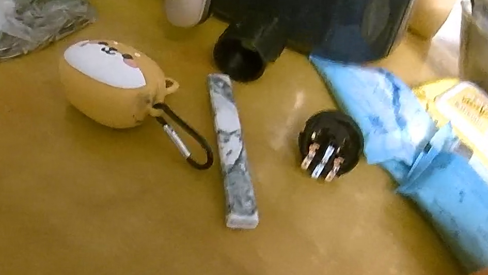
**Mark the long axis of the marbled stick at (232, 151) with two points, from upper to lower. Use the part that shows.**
(216, 73) and (244, 230)

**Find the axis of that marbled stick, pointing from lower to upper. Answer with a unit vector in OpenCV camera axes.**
(-0.14, -0.72, 0.68)

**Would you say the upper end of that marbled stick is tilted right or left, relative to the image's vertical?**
Left.

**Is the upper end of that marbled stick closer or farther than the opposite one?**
Farther.

